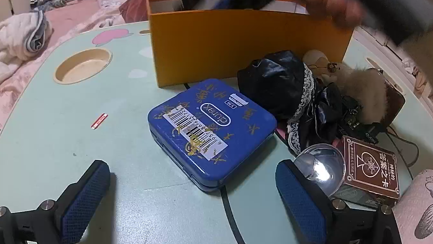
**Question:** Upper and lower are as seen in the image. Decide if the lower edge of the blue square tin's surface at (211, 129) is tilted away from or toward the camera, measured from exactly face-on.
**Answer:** toward the camera

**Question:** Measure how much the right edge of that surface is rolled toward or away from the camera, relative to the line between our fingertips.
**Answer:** toward the camera by 1°

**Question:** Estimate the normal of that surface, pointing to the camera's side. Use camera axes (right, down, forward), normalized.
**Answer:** [0.09, -0.64, -0.76]

